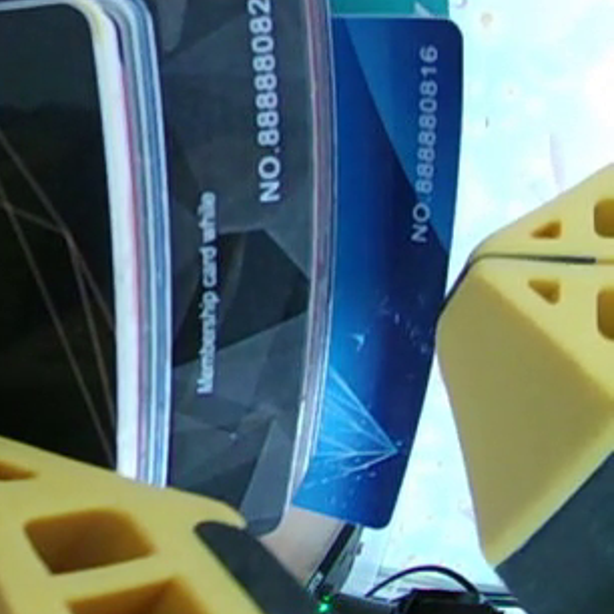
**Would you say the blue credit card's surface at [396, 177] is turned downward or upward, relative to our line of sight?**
down

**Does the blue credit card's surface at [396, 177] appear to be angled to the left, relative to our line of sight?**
no

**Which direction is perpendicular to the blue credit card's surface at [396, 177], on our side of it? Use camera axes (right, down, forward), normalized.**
(0.12, 0.48, -0.87)

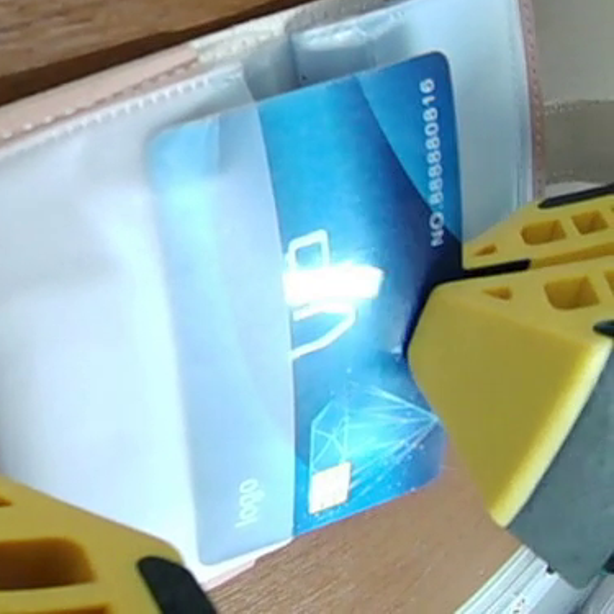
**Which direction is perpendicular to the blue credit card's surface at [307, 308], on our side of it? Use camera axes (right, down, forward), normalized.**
(0.36, 0.36, -0.86)

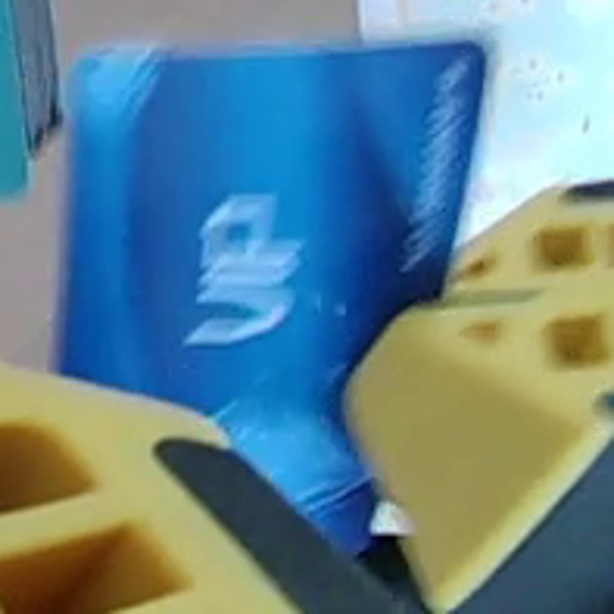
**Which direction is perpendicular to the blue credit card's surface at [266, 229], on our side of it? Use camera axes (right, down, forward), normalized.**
(0.26, 0.47, -0.84)

